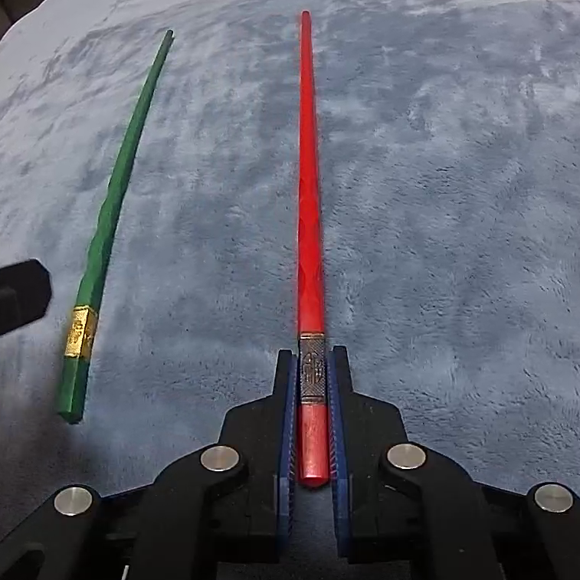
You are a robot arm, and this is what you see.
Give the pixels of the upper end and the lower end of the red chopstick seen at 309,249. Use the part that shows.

306,11 and 314,486

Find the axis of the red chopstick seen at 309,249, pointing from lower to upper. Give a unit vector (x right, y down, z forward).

[0.01, -0.83, 0.56]

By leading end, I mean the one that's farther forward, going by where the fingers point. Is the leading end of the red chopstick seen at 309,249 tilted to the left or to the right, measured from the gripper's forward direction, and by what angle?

1 degree left

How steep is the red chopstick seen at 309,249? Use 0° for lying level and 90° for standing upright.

3 degrees

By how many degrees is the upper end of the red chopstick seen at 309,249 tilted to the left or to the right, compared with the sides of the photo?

1 degree left

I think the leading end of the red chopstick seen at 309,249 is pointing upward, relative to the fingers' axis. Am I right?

Yes

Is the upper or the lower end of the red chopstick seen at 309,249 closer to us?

Lower

